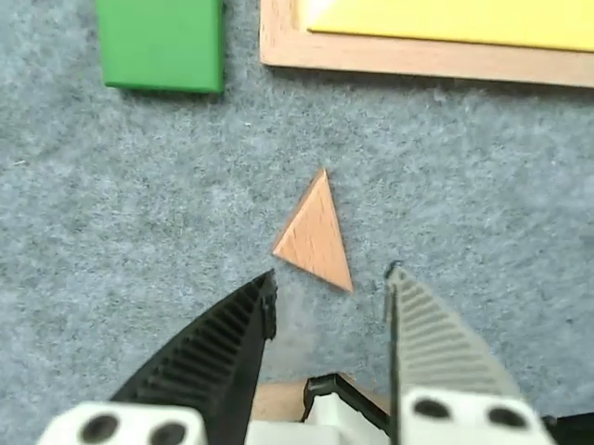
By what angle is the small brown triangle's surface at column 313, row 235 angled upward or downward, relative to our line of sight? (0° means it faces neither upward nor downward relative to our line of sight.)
21° down.
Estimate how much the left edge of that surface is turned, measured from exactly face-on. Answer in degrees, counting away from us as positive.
-2
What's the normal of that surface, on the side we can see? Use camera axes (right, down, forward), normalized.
x=-0.01, y=0.32, z=-0.95
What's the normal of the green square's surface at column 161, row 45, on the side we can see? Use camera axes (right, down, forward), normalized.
x=-0.01, y=0.37, z=-0.93
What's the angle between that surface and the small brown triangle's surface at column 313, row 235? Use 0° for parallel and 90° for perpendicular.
3°.
